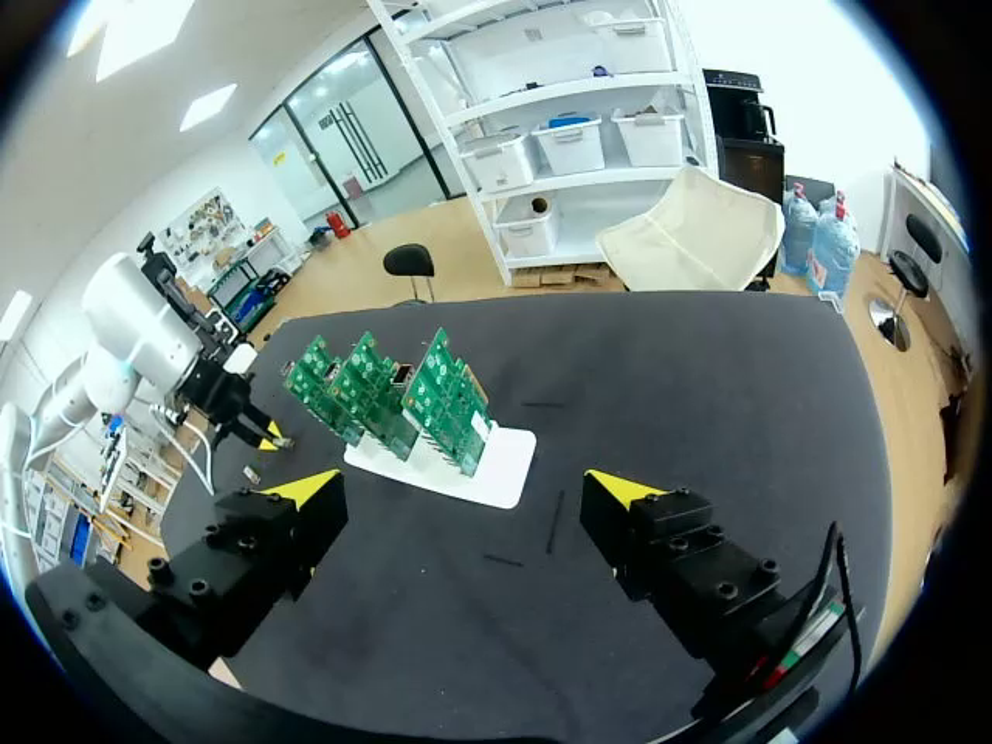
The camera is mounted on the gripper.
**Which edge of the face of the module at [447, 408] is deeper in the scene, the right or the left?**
The right edge

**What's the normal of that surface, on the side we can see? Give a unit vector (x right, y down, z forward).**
[0.91, 0.03, -0.41]

